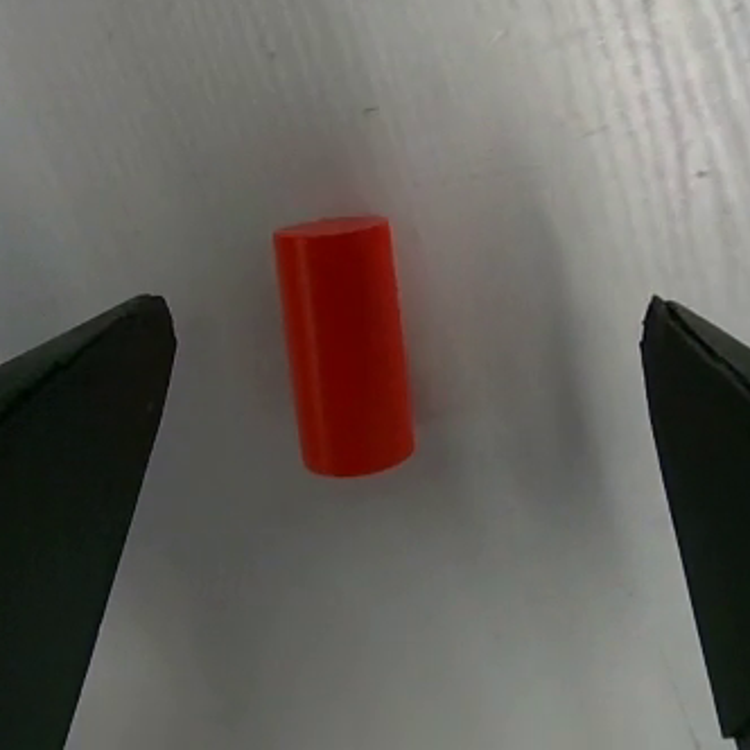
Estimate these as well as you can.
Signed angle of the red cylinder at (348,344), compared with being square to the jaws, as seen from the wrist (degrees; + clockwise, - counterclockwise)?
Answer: -8
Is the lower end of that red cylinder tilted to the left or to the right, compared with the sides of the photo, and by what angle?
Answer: 7° right
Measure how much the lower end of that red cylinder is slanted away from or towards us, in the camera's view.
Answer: 15° away
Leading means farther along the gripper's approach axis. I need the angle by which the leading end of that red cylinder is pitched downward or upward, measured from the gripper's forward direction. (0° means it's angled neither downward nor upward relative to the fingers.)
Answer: 46° up
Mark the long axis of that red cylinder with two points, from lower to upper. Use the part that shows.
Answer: (363,474) and (334,218)
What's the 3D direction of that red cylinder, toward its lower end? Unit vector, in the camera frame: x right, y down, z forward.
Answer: x=0.11, y=0.95, z=0.29
